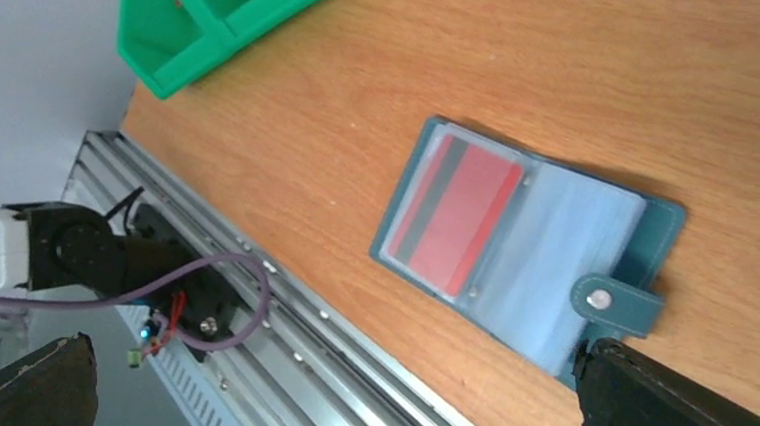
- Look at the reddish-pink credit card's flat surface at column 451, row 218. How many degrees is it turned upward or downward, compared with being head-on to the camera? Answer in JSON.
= {"direction": "up", "degrees": 7}
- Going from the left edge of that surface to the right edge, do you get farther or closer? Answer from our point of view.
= closer
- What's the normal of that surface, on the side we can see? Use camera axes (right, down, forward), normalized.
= (-0.55, -0.12, -0.83)
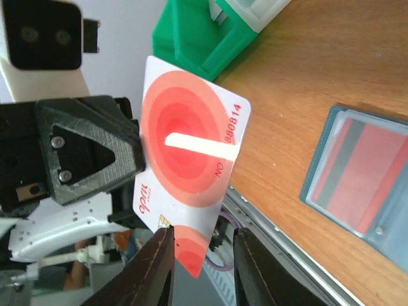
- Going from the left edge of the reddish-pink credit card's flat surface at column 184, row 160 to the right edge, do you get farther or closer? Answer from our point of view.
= closer
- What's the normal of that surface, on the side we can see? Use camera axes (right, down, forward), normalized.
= (-0.69, 0.22, -0.69)
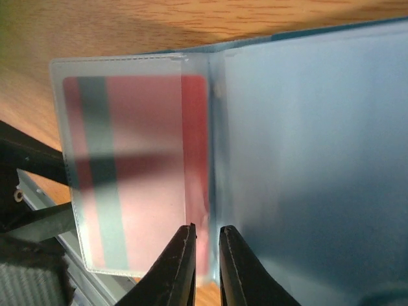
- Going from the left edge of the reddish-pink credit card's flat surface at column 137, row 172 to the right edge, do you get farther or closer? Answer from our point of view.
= closer
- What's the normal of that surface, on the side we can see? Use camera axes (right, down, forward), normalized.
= (-0.20, 0.26, -0.94)
